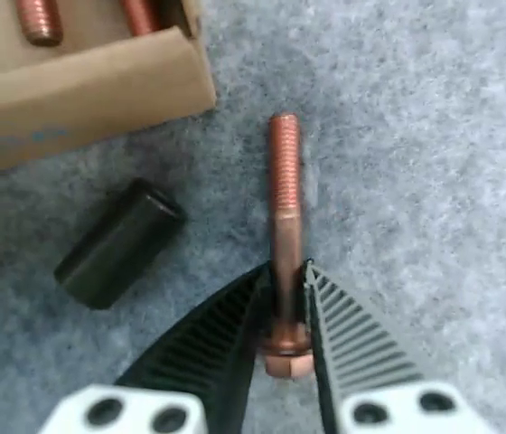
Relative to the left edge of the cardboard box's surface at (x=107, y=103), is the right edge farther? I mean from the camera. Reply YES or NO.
YES
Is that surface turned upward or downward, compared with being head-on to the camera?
Down
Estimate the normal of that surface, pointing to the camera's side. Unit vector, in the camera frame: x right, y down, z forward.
x=0.28, y=0.96, z=0.06
